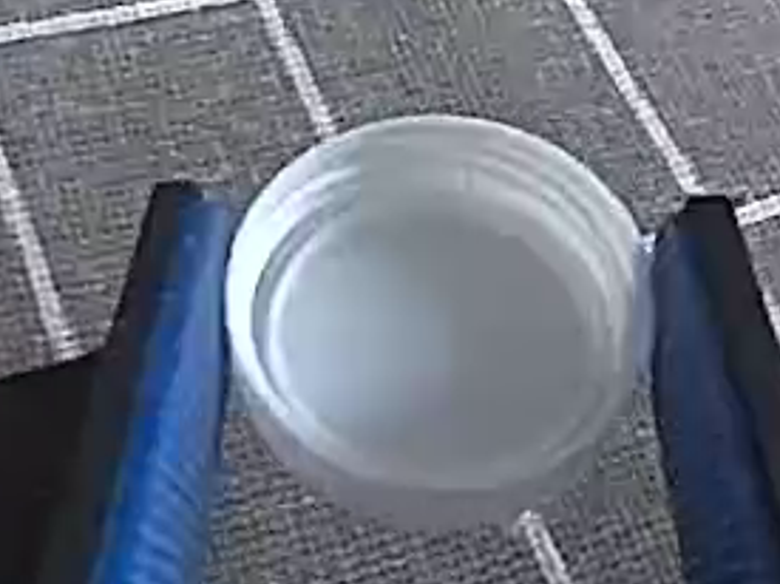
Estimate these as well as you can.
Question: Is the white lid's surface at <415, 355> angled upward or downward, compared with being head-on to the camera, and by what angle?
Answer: up by 19 degrees

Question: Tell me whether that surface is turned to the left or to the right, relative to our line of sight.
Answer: right

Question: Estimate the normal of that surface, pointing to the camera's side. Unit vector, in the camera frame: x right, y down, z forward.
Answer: (0.34, -0.34, -0.88)

